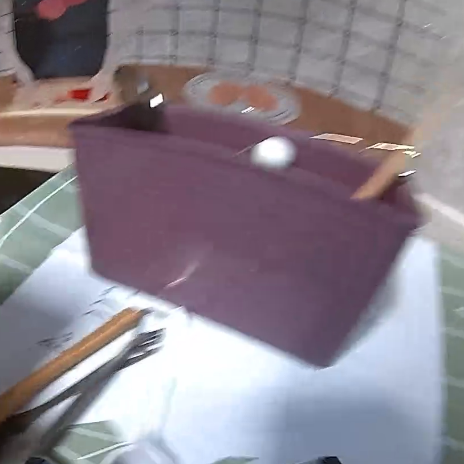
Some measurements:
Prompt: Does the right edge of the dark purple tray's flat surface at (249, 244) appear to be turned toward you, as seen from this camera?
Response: yes

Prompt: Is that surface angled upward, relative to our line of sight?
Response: no

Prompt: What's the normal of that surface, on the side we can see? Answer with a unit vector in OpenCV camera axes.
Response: x=-0.36, y=0.45, z=-0.82

